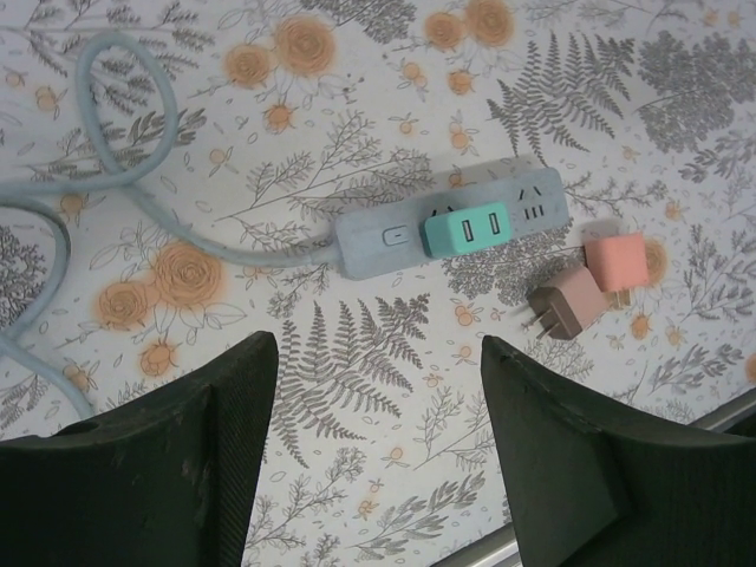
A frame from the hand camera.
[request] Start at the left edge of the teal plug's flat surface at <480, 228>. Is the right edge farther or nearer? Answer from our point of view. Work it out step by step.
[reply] Normal (right, down, forward): [0.30, 0.01, -0.95]
Result: Farther
